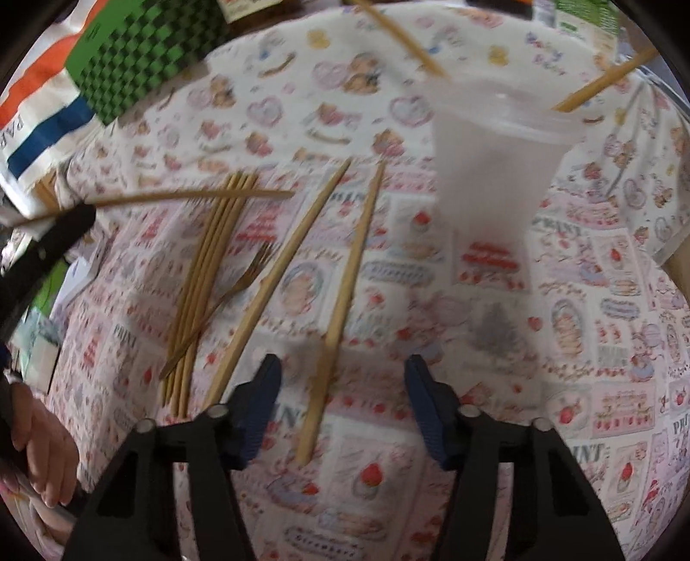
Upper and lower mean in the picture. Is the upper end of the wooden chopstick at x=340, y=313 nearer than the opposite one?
no

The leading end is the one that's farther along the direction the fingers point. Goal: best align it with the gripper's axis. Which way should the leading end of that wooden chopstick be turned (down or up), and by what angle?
turn it down by 48°

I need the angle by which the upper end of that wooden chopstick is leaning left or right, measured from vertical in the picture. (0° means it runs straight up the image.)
right by 15°

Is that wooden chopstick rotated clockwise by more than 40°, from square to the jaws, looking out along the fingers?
no

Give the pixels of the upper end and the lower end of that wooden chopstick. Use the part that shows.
x=381, y=159 and x=299, y=465

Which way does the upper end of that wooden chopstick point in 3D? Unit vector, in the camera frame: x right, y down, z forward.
[0.23, -0.85, 0.48]

